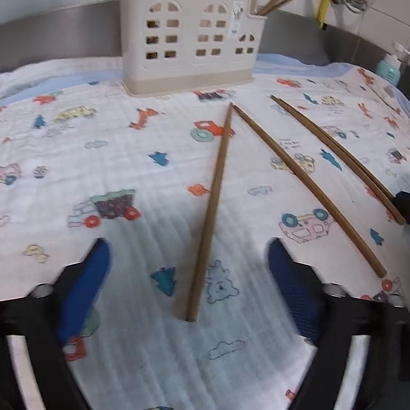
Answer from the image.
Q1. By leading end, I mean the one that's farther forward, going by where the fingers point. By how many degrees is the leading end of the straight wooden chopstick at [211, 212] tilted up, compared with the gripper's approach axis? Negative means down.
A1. 31

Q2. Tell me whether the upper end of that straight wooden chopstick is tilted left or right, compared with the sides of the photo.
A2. right

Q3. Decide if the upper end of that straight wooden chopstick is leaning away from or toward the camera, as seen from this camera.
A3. away

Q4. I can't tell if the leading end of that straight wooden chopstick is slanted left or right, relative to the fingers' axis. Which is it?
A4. right

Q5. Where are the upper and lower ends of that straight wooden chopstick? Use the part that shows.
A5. [230, 102] and [188, 321]

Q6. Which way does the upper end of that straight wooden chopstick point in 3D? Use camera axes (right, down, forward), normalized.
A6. x=0.17, y=-0.78, z=0.60

